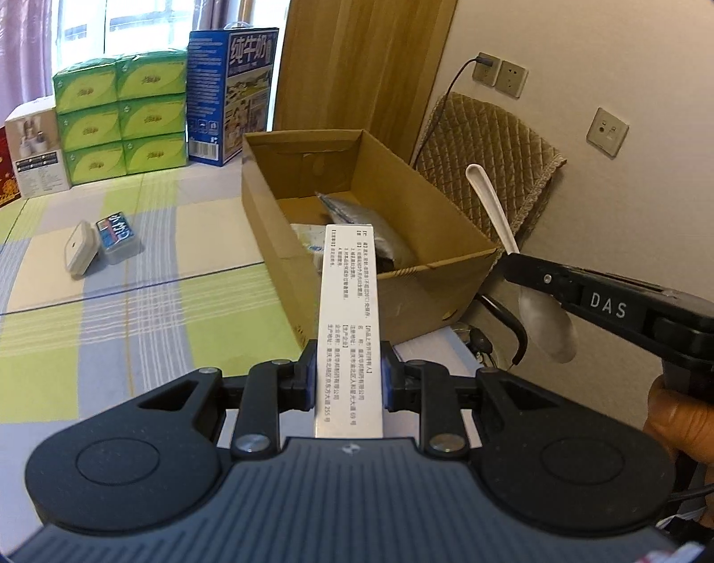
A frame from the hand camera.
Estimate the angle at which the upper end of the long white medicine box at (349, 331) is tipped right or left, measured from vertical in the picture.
1° left.
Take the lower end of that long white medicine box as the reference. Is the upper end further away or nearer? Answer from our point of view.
Further away.
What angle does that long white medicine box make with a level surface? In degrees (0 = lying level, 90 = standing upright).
9°.
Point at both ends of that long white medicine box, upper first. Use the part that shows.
(348, 223) and (351, 438)
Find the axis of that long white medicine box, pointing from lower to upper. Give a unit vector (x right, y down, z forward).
x=-0.02, y=-0.81, z=0.58
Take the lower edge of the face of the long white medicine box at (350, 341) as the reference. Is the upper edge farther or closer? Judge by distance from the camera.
Farther.
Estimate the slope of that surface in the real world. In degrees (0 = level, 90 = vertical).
12°.
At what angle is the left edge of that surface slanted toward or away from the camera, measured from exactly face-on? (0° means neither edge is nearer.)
4° toward.
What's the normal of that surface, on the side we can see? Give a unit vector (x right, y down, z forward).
x=0.08, y=-0.58, z=-0.81
